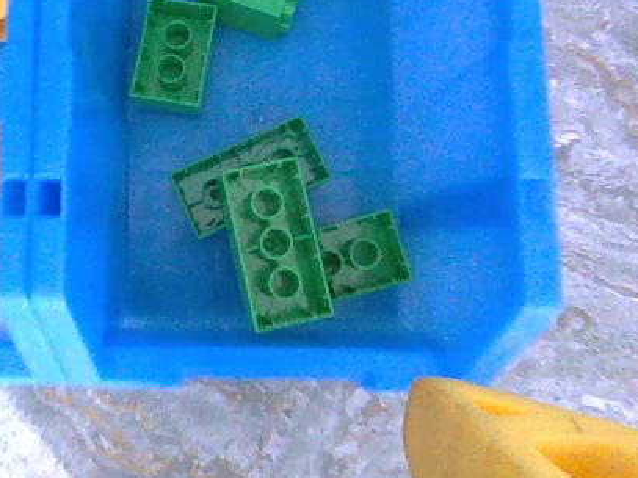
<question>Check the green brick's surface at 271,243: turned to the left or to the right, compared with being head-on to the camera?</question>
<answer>To the right.</answer>
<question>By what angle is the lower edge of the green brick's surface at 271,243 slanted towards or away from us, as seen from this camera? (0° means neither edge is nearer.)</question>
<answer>2 degrees towards us.</answer>
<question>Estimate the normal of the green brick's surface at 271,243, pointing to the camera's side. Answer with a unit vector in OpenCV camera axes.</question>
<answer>(0.25, -0.04, -0.97)</answer>
